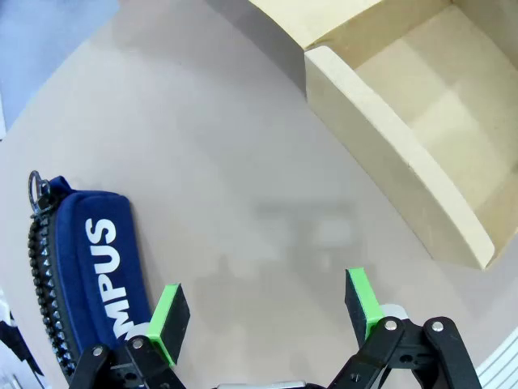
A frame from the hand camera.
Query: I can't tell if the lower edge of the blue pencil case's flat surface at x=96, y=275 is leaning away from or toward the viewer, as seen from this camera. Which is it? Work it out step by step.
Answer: Normal (right, down, forward): [0.93, -0.27, -0.25]
Result: toward
